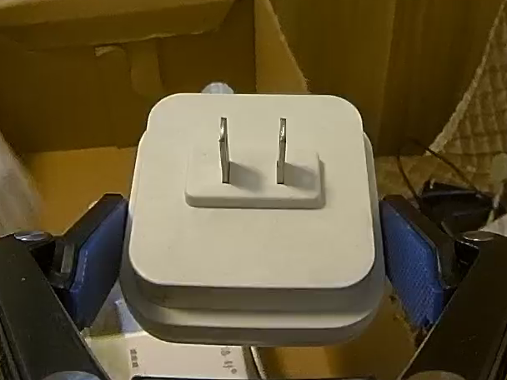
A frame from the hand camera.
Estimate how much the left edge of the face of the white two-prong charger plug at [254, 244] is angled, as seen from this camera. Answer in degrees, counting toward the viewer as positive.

-2

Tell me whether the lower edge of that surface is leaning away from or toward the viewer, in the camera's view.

Toward the viewer

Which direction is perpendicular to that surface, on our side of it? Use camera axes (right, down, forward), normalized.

x=-0.03, y=-0.60, z=-0.80

